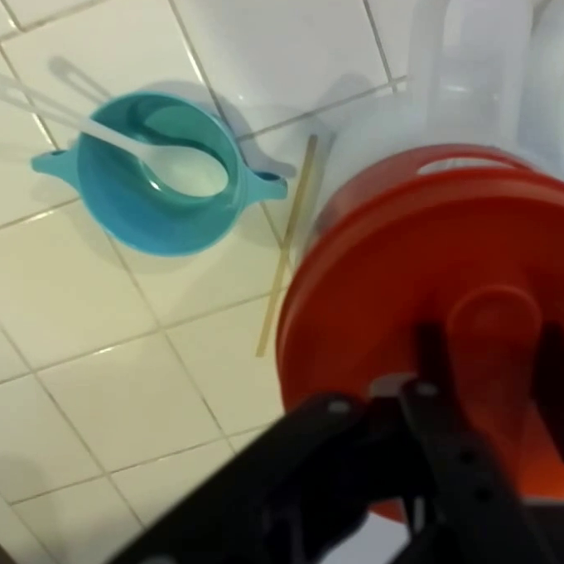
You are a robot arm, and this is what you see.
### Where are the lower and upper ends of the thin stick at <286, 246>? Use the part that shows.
<258, 356> and <315, 135>

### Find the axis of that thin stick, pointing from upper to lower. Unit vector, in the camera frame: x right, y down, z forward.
(-0.22, 0.87, 0.44)

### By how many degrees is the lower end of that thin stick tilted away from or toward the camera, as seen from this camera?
23 degrees away.

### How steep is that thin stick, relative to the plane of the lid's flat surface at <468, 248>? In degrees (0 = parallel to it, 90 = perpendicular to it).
5 degrees.

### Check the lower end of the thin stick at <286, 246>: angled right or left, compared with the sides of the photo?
Left.

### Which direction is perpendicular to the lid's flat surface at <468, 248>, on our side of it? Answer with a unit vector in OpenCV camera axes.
(-0.07, 0.34, -0.94)

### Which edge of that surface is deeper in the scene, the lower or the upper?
Lower.

